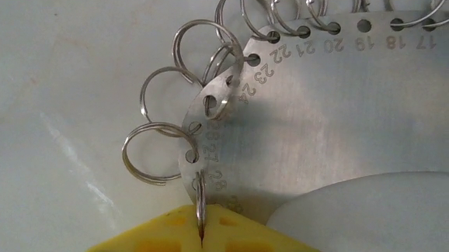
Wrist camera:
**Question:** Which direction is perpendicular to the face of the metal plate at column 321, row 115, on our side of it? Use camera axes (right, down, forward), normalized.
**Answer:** [-0.01, -0.04, -1.00]

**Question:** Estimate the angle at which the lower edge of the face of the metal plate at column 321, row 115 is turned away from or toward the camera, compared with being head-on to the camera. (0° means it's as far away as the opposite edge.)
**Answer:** Toward the camera by 5 degrees.

